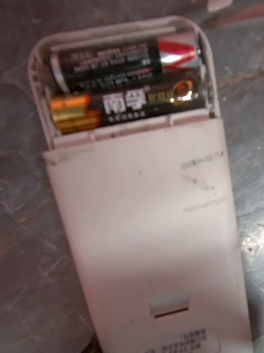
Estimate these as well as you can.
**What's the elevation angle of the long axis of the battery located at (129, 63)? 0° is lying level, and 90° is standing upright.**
1 degree

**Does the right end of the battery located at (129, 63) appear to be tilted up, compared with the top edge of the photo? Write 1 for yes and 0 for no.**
1

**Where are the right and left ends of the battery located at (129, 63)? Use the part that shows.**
(199, 47) and (55, 80)

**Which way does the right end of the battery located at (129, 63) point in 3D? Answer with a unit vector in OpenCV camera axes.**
(0.96, -0.25, -0.14)

